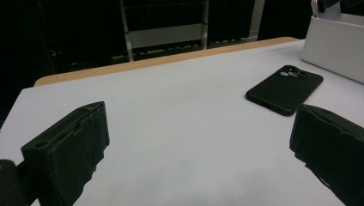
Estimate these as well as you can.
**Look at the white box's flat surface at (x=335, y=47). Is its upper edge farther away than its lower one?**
Nope.

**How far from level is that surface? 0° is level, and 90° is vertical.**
85 degrees.

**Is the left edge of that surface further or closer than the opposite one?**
Further.

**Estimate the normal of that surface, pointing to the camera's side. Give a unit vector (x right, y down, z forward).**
(-0.91, 0.31, -0.29)

